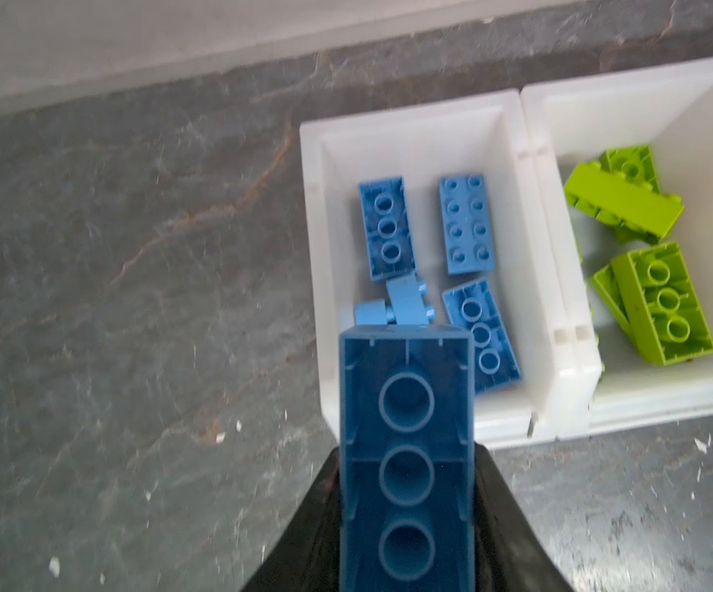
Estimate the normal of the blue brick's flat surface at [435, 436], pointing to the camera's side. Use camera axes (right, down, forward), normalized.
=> [-0.20, -0.02, -0.98]
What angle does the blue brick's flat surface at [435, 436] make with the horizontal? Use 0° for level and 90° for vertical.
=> 6 degrees
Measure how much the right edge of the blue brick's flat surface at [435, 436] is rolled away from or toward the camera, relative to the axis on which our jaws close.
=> Toward by 3 degrees
